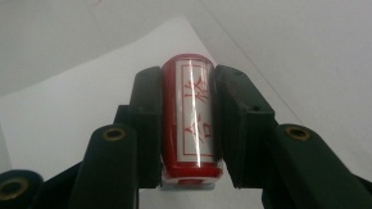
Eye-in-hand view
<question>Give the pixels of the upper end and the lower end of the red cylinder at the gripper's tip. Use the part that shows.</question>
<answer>(186,55) and (192,185)</answer>
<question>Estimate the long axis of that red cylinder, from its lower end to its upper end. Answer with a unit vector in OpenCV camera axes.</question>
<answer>x=-0.04, y=-0.94, z=0.33</answer>
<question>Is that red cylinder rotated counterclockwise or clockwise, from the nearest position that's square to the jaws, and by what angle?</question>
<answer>counterclockwise by 1 deg</answer>
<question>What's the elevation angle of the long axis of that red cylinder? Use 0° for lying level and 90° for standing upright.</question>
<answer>6 deg</answer>
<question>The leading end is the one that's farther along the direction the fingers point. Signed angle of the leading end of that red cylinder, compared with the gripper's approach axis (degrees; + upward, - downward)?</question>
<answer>46</answer>
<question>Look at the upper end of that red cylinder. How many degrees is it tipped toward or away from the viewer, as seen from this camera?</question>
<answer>away from the viewer by 18 deg</answer>
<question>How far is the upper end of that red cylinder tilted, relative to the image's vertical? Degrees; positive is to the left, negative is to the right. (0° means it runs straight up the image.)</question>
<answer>3</answer>
